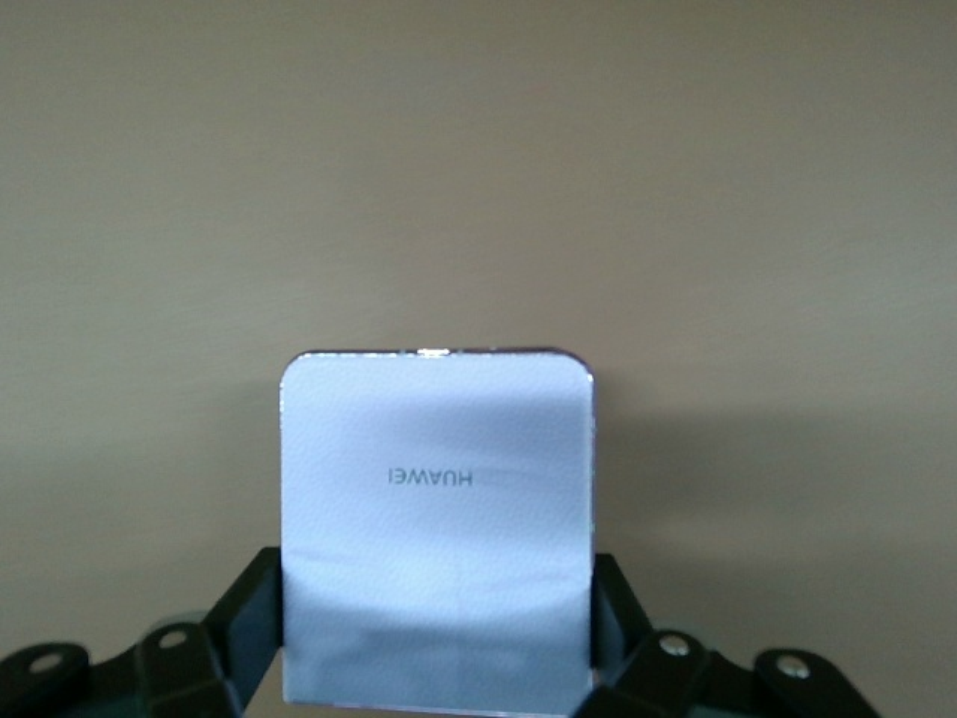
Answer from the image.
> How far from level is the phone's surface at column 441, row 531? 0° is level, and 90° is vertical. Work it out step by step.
Normal (right, down, forward): x=-0.09, y=-0.02, z=-1.00
Up: x=-0.03, y=-0.09, z=-1.00
Result: 5°
